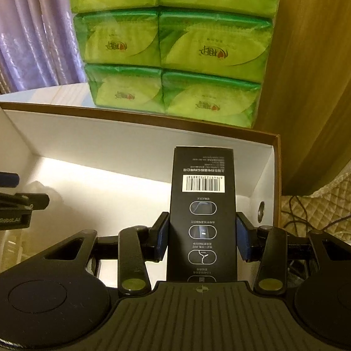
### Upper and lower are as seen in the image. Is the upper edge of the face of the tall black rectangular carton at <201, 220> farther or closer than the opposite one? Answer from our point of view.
farther

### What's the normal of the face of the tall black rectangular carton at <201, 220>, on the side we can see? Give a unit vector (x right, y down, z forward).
[-0.07, -0.41, -0.91]

